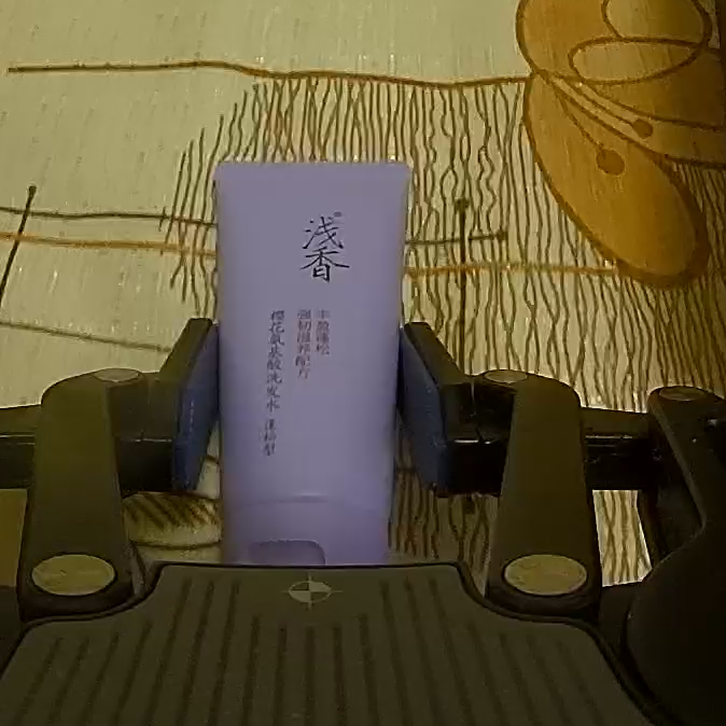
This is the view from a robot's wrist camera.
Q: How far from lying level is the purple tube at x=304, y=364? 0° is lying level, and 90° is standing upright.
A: 8°.
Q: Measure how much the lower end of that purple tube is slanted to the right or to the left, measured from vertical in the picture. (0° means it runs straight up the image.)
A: Right by 3°.
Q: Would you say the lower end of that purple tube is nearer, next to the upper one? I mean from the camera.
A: Yes.
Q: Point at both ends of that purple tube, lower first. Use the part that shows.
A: x=314, y=565 and x=295, y=162
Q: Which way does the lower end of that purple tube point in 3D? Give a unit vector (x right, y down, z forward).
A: (0.07, 0.97, -0.22)
